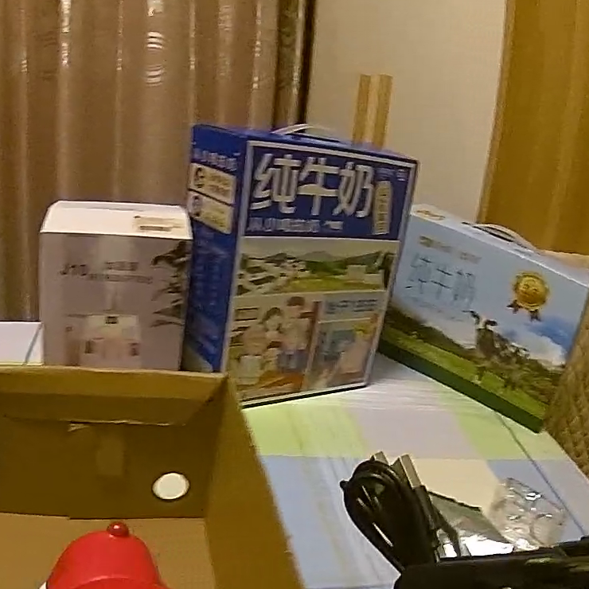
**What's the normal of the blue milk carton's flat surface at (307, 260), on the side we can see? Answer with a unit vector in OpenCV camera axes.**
[0.59, 0.36, -0.73]

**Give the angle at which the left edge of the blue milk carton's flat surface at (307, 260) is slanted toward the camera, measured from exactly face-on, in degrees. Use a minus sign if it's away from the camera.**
40

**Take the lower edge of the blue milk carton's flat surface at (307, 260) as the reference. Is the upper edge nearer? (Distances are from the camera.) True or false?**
true

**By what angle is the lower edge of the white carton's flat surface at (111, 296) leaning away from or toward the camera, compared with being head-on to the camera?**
away from the camera by 21°

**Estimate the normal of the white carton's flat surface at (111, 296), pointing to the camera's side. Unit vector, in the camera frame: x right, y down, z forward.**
[0.25, 0.35, -0.90]

